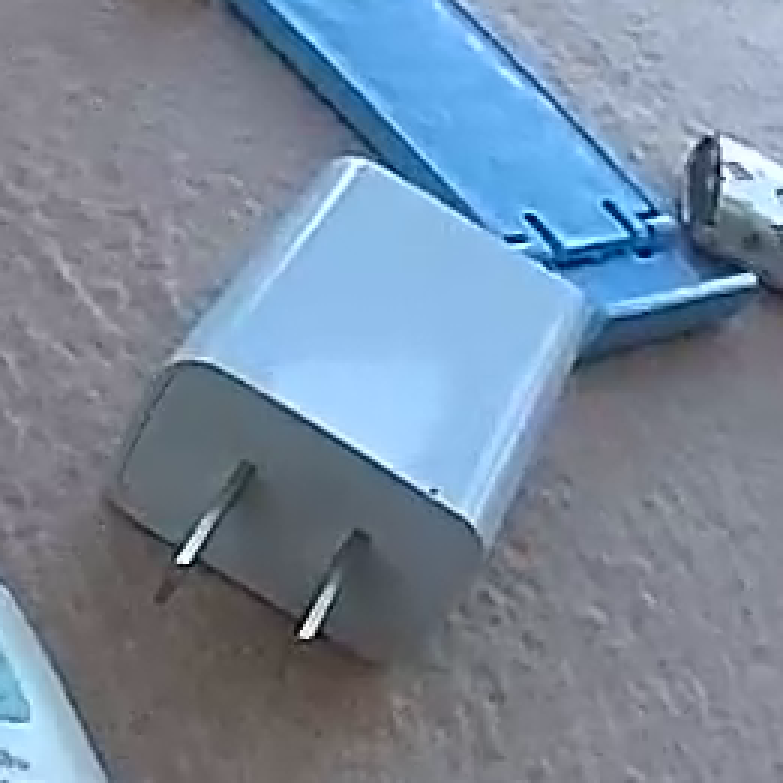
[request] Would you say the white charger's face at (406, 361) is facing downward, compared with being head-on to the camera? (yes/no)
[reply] No.
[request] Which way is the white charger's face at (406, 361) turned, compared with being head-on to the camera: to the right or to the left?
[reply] Right.
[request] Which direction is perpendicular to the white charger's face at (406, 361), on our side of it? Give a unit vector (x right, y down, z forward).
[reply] (0.42, -0.67, -0.61)
